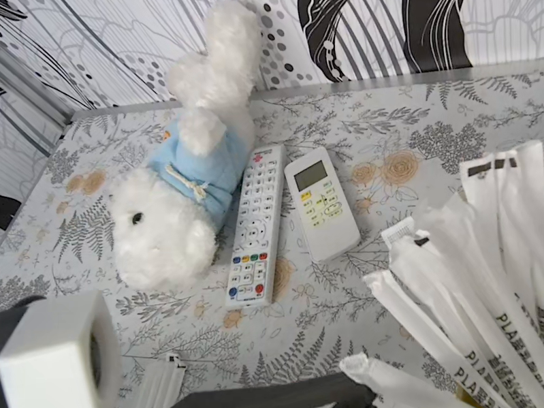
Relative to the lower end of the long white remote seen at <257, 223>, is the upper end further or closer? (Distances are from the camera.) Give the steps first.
Ends: upper <268, 142>; lower <245, 305>
Axis, lower to upper (right, down, forward): (0.12, -0.87, 0.47)
Result: Further.
